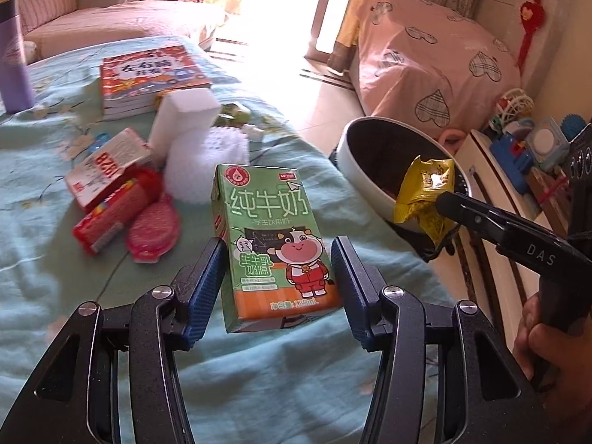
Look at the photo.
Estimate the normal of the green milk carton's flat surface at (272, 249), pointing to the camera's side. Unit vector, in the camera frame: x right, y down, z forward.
(0.28, -0.55, -0.79)
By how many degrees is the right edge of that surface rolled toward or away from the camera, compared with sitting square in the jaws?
Away from the camera by 13°.
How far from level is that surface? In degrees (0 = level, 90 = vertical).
3°.
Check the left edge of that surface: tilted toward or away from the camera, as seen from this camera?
Toward the camera.
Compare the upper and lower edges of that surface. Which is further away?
The upper edge.
